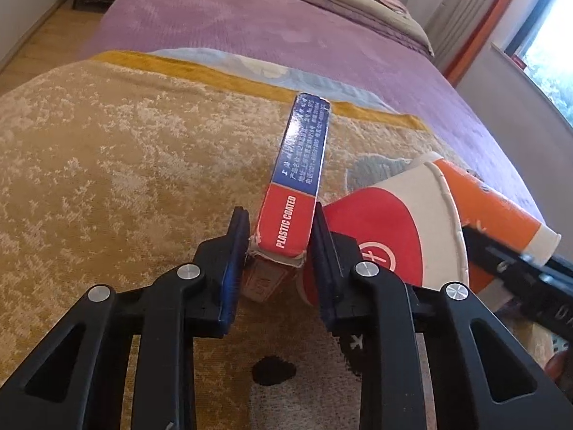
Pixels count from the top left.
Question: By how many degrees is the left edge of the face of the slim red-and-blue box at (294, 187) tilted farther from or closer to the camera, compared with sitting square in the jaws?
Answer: 9° closer to the camera

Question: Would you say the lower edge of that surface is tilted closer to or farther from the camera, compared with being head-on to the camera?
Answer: closer to the camera

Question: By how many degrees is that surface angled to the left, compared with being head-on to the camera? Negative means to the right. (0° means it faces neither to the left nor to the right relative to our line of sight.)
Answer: -14

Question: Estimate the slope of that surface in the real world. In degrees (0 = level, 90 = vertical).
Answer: 16°

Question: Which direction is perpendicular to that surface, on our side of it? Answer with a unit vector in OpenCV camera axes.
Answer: [0.18, -0.50, -0.85]

